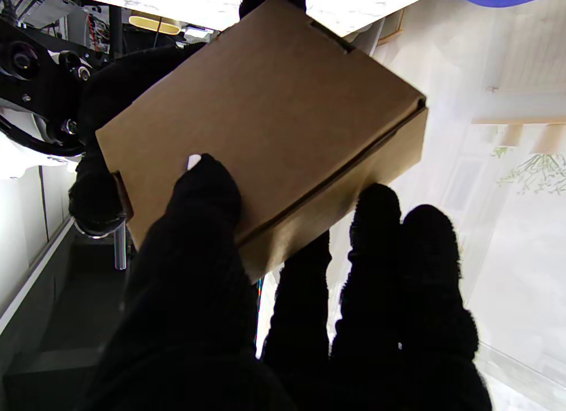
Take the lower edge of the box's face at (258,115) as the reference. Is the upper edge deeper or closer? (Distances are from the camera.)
deeper
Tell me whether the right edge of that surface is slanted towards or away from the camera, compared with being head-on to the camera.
towards
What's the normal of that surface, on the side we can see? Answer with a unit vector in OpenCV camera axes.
[-0.32, -0.43, -0.84]
